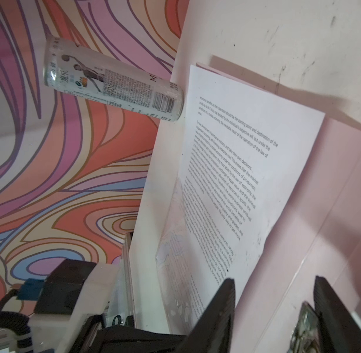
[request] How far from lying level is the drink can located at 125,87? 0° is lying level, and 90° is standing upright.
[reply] 89 degrees.
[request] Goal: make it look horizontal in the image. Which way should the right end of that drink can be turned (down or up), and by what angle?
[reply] Turn it up by 18 degrees.
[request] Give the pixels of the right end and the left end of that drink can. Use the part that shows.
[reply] 182,106 and 44,60
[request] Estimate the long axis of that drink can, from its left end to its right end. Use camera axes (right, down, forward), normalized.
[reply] [0.94, 0.11, 0.31]
